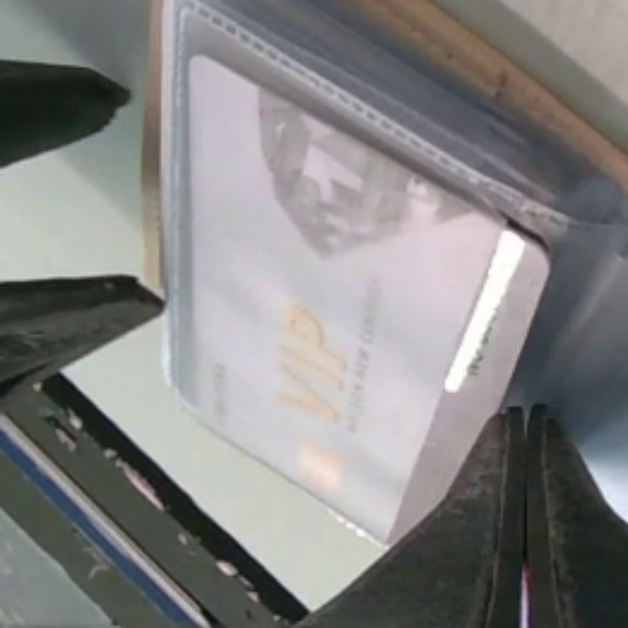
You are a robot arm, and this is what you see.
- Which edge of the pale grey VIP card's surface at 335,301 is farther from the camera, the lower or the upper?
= lower
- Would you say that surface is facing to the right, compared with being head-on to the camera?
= no
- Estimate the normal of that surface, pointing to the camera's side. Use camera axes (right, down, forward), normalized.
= x=-0.61, y=0.57, z=-0.55
